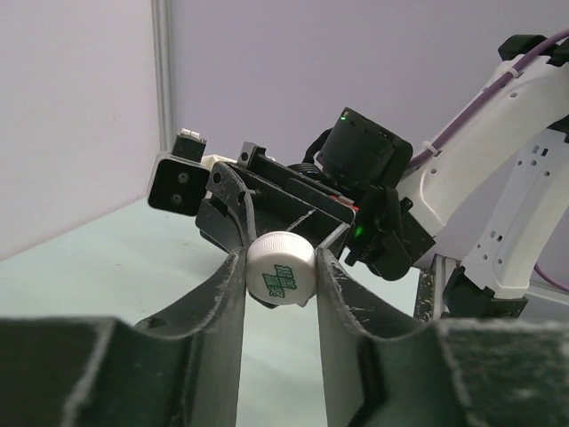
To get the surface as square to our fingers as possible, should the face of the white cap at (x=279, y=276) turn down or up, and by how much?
turn it 21 degrees down
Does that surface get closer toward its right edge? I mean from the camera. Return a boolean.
true
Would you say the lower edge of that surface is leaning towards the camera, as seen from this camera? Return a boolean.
false
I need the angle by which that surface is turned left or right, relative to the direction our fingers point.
10 degrees left
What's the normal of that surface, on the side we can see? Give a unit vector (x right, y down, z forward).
(-0.17, 0.48, -0.86)
